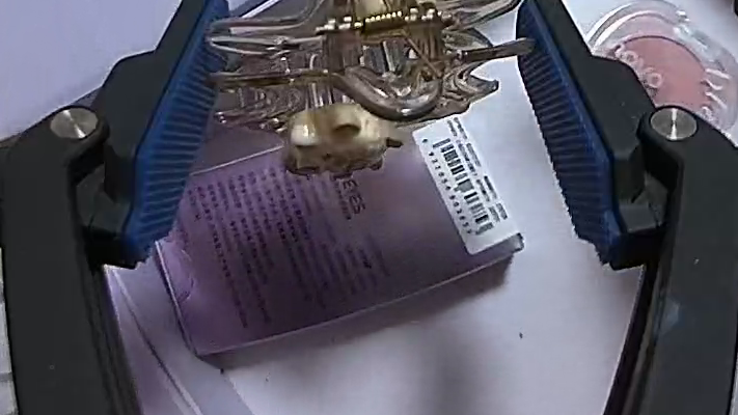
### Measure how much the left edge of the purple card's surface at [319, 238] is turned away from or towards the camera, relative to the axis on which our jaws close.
away by 4 deg

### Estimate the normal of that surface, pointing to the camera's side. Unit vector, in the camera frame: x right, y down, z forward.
(-0.06, -0.03, -1.00)

